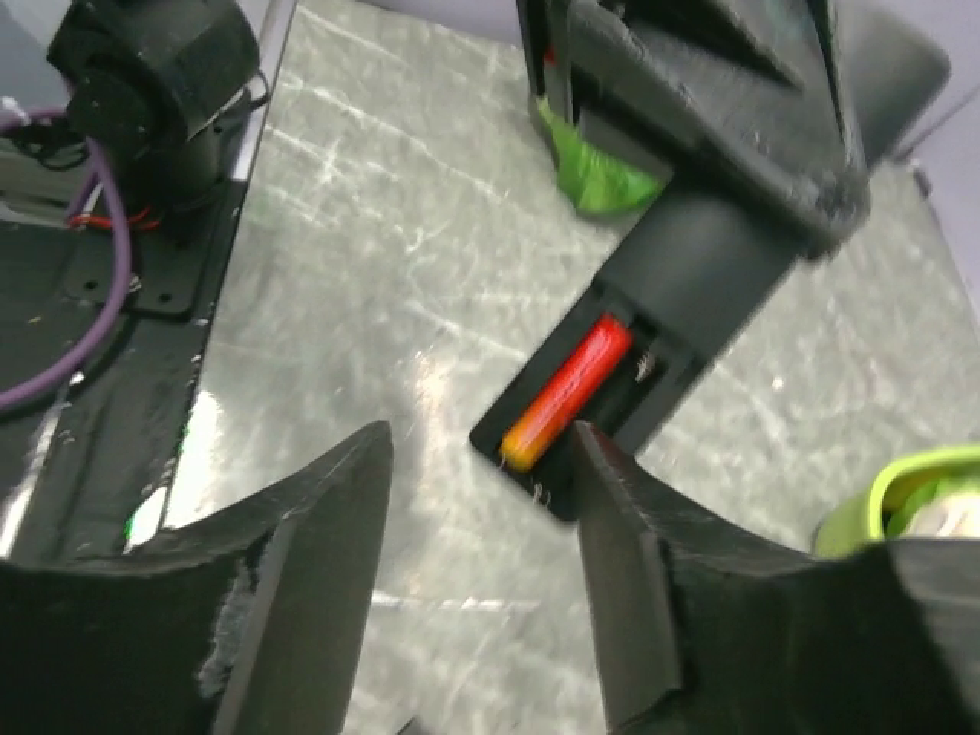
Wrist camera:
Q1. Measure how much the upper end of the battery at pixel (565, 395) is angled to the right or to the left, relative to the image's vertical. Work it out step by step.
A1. Ends: upper (623, 325); lower (508, 465)
Result: Right by 39 degrees

